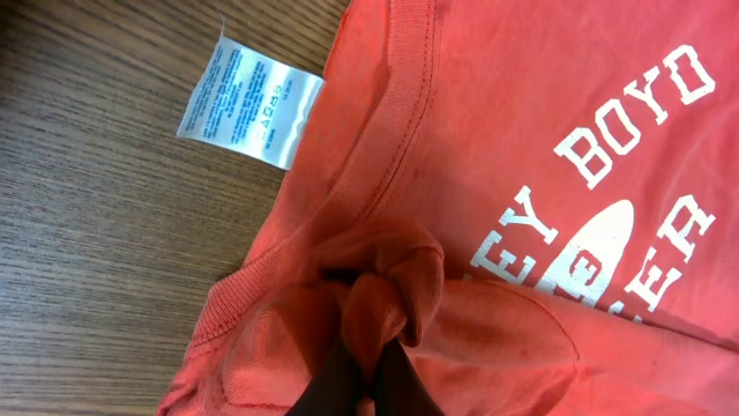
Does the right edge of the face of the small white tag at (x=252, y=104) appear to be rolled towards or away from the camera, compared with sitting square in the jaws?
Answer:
away from the camera
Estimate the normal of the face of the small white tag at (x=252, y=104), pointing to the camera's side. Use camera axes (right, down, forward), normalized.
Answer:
x=0.35, y=0.30, z=-0.88
